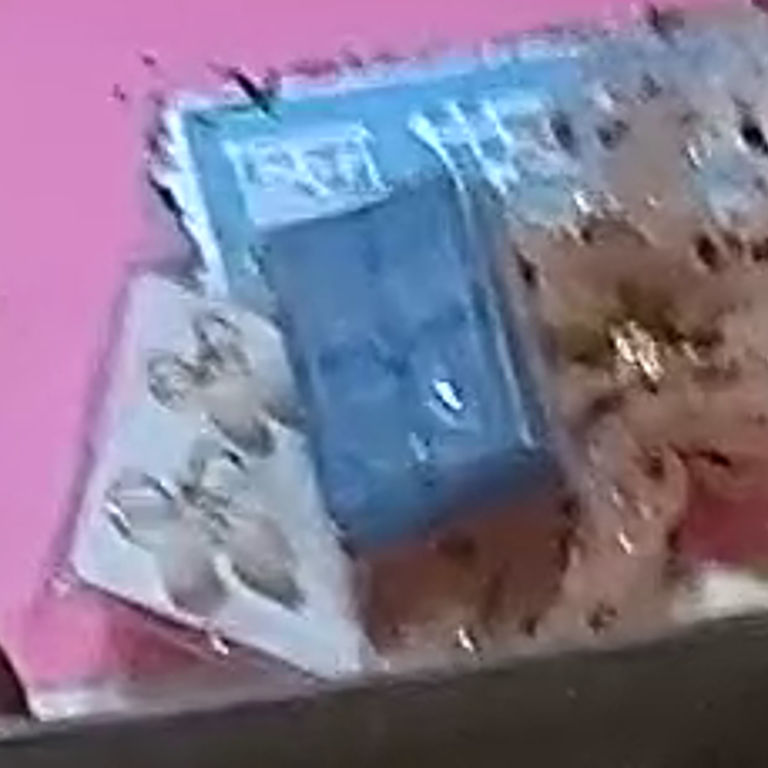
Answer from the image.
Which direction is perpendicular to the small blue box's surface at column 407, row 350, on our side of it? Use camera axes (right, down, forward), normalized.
(-0.25, -0.32, -0.91)
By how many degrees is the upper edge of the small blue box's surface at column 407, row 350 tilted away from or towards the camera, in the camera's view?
20° away from the camera
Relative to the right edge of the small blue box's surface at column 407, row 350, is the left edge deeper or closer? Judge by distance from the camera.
deeper
